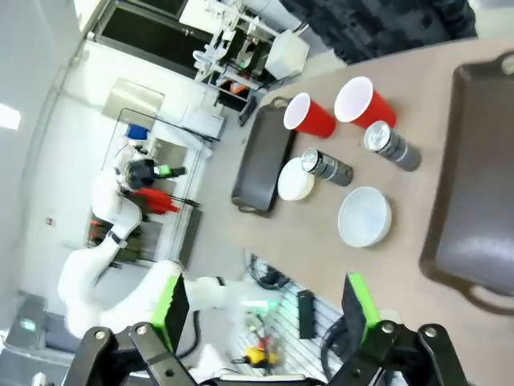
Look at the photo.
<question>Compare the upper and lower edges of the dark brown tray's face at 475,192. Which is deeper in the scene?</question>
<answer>the upper edge</answer>
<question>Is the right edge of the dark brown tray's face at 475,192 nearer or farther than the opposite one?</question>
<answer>nearer</answer>
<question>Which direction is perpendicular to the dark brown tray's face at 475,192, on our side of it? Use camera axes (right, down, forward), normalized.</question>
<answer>(-0.85, -0.26, -0.46)</answer>
